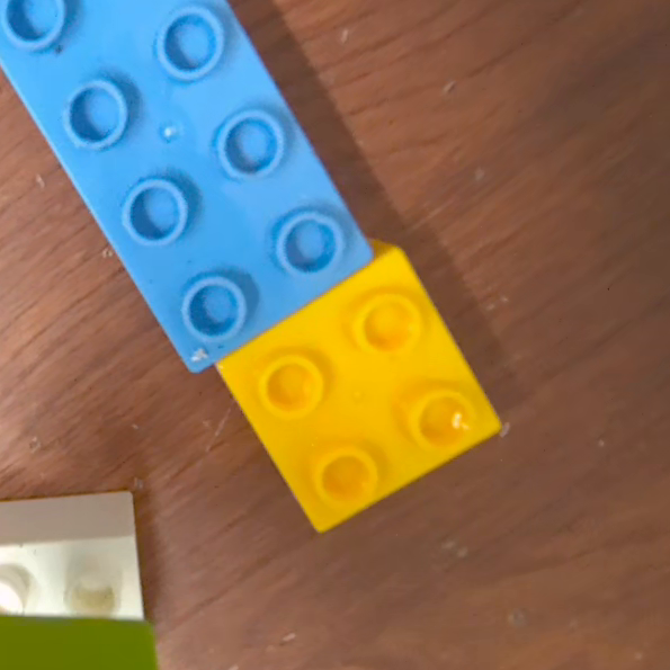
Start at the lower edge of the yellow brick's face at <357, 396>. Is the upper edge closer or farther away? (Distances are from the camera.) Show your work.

Normal (right, down, forward): [0.25, 0.18, -0.95]
Result: closer

